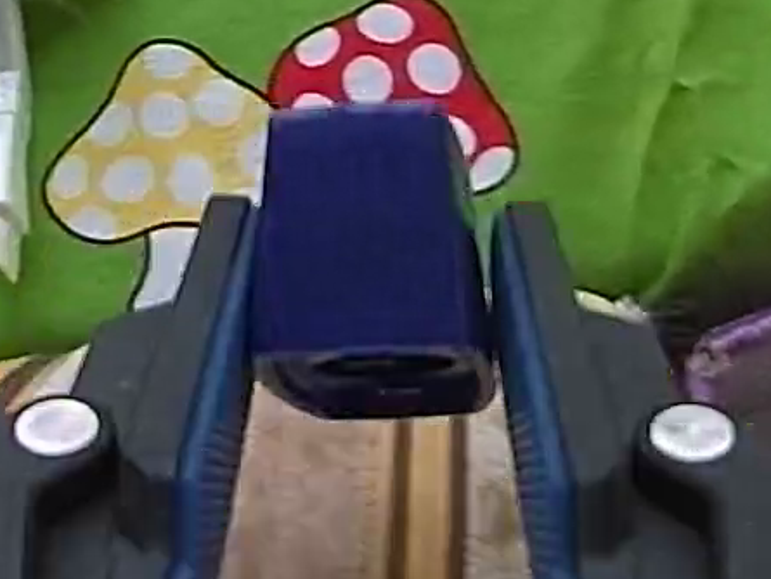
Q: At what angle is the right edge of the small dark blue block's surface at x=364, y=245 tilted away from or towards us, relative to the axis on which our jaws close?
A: 7° towards
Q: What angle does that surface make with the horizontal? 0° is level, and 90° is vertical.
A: 3°
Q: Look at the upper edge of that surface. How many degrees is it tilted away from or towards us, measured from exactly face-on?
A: 20° away
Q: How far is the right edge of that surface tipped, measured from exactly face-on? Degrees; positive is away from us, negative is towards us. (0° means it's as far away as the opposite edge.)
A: -8
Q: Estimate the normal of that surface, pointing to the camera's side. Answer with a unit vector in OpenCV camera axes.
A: (-0.12, -0.31, -0.94)
